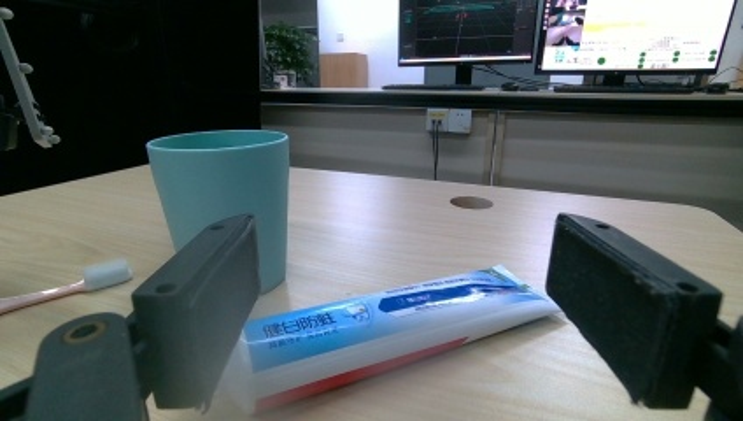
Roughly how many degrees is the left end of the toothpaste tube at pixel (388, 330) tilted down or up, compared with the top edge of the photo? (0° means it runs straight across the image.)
down by 17°
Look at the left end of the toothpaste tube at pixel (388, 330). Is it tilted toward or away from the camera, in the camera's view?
toward
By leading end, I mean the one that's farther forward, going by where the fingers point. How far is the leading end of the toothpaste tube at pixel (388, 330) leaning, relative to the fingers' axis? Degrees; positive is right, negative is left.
60
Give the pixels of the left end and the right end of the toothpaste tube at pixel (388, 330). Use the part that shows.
(222, 380) and (547, 282)
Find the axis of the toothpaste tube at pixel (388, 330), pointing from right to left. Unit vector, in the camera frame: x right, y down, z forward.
(-0.87, 0.10, -0.49)
